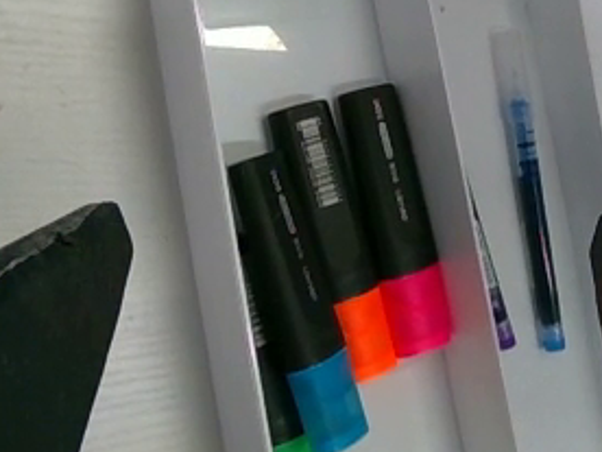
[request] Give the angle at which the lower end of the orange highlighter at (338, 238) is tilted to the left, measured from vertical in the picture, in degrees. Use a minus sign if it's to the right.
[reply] -18
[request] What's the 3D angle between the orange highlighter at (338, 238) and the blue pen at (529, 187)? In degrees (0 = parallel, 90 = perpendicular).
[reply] 9 deg
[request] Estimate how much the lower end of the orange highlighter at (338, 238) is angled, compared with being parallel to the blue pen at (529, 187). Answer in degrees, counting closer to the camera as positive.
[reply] -4
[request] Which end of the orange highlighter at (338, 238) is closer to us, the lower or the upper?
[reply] the upper end
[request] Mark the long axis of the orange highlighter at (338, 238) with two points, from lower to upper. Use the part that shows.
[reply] (381, 375) and (295, 105)
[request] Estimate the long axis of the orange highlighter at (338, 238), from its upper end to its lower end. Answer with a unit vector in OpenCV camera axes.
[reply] x=0.31, y=0.94, z=0.16
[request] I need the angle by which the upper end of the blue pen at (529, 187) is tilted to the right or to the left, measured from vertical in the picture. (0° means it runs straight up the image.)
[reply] 9 deg to the left
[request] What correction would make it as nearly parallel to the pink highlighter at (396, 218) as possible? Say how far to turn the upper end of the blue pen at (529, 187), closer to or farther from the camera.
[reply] turn it 2 deg closer to the camera
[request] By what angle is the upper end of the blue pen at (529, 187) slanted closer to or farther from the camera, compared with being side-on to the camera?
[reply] 6 deg closer to the camera
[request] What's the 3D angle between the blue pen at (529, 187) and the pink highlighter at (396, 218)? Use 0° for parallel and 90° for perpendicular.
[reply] 5 deg
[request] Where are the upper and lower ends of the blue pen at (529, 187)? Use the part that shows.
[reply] (505, 29) and (554, 351)
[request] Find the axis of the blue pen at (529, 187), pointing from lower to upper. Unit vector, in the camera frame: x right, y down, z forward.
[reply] x=-0.16, y=-0.98, z=-0.10
